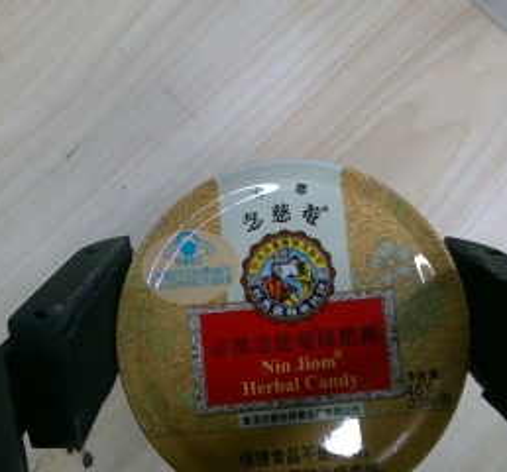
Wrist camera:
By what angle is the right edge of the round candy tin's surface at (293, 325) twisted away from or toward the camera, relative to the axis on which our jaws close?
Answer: 0°
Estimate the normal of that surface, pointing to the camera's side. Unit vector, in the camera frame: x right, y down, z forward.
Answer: [0.01, -0.07, -1.00]
